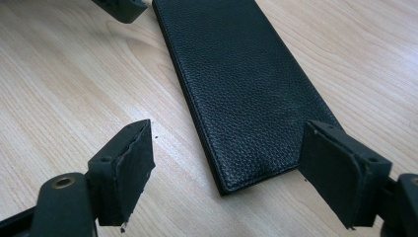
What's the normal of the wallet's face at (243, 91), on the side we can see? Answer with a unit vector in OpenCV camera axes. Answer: x=0.12, y=-0.44, z=-0.89
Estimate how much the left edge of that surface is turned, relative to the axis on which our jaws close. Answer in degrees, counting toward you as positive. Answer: 6
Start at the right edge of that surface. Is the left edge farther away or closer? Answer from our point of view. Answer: Closer
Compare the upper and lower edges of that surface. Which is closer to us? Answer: The lower edge
